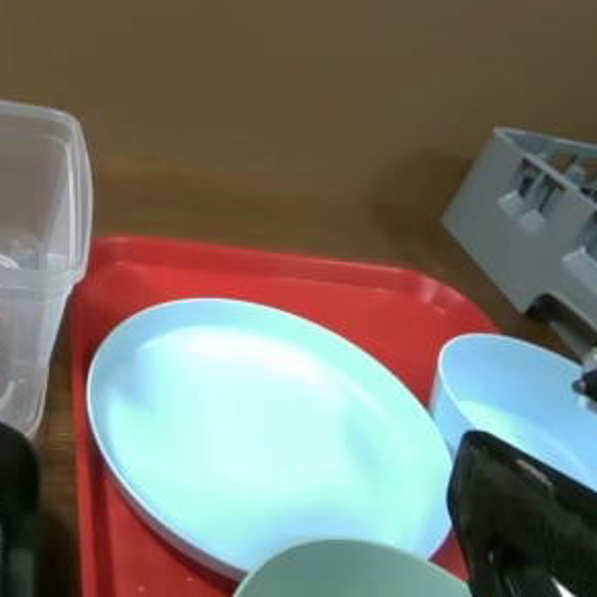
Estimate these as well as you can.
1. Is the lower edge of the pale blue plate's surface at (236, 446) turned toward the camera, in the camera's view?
yes
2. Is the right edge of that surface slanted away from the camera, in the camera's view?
yes
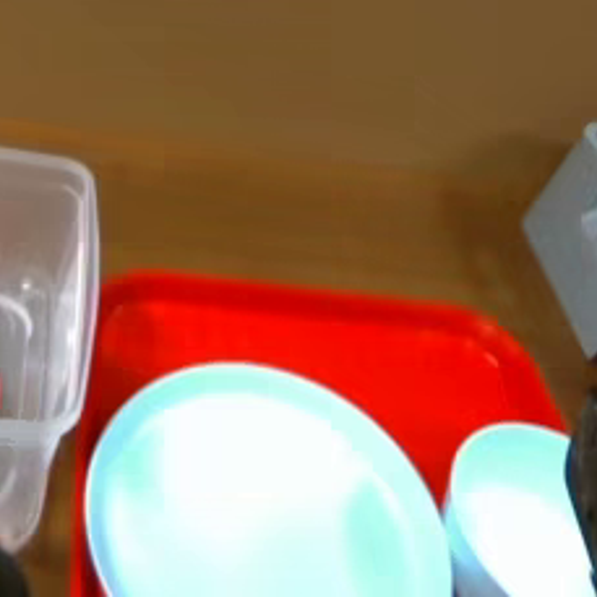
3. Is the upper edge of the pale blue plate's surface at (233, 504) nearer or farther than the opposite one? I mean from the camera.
farther
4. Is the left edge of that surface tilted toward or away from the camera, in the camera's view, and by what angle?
18° toward the camera
